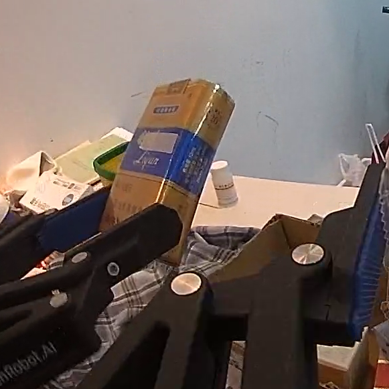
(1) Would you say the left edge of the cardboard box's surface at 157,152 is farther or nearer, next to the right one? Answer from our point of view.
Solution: farther
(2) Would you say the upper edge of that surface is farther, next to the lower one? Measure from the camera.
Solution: yes
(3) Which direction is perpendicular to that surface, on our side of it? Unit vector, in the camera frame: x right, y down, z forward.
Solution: [-0.72, -0.39, -0.58]
